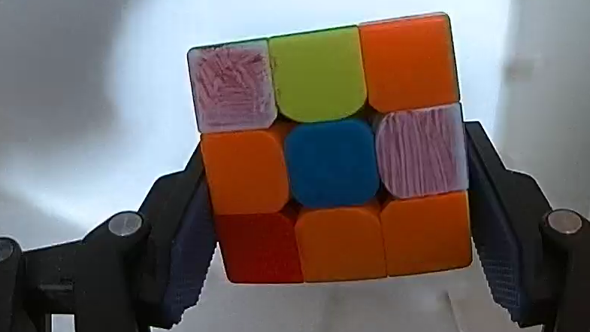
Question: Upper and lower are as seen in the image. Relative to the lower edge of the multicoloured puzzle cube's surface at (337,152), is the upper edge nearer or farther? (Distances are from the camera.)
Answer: Nearer

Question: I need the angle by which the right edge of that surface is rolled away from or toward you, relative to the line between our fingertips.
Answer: Toward by 3 degrees

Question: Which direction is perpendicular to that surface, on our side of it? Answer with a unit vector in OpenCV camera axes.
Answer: x=-0.17, y=0.29, z=-0.94

